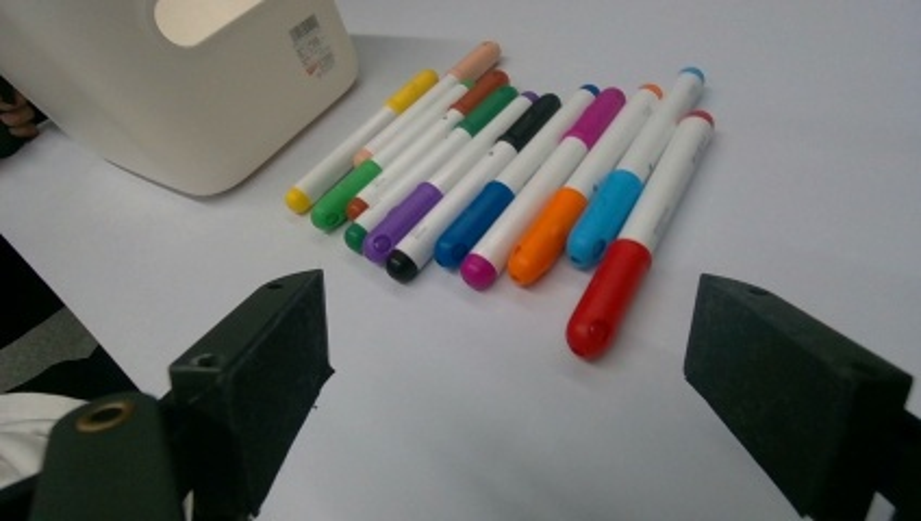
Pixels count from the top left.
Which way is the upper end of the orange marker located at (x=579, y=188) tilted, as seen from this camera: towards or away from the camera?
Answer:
Away from the camera
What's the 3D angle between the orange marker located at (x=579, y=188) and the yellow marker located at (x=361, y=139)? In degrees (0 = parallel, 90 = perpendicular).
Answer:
4°
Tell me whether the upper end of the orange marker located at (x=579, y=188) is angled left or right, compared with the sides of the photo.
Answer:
Right
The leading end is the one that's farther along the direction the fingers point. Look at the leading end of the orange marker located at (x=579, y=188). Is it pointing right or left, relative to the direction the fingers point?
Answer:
Right
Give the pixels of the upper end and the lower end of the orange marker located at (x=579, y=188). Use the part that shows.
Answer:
(x=655, y=86) and (x=512, y=279)
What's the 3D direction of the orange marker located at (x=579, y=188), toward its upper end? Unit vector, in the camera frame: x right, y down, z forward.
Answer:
(0.58, -0.69, 0.43)
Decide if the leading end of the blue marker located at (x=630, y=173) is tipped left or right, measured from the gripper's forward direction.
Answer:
Right
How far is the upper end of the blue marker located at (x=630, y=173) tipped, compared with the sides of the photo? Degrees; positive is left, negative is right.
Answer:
-33
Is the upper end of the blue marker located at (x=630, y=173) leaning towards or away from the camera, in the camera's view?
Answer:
Away from the camera
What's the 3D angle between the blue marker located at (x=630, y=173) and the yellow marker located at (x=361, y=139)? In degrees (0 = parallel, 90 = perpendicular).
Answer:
7°
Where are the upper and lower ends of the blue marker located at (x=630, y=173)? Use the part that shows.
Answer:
(x=698, y=69) and (x=572, y=263)
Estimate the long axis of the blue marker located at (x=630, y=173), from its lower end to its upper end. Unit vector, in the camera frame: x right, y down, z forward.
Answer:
(0.56, -0.68, 0.48)
